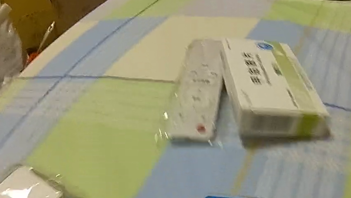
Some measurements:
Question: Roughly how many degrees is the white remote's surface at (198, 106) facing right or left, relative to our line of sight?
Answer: left by 7 degrees

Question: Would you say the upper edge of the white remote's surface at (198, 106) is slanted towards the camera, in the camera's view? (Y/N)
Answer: N

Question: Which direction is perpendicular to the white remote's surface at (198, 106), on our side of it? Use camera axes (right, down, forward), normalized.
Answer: x=-0.15, y=-0.72, z=-0.68

